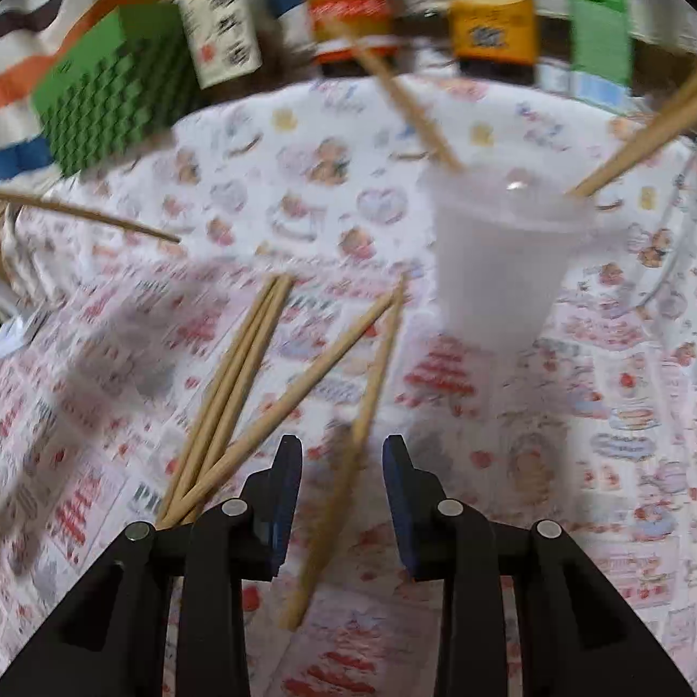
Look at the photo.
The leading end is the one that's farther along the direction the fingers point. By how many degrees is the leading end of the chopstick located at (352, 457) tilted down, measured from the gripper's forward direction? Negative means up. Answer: -36
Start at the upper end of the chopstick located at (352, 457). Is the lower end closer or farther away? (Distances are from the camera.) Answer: closer
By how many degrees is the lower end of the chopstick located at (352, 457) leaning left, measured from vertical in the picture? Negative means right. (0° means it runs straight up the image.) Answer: 18
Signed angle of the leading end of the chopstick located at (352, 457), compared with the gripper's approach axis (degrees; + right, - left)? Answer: 21
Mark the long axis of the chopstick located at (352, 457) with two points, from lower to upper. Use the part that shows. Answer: (291, 630) and (405, 277)
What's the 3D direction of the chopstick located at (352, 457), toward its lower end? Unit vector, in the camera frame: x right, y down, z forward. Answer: (-0.28, 0.72, -0.64)
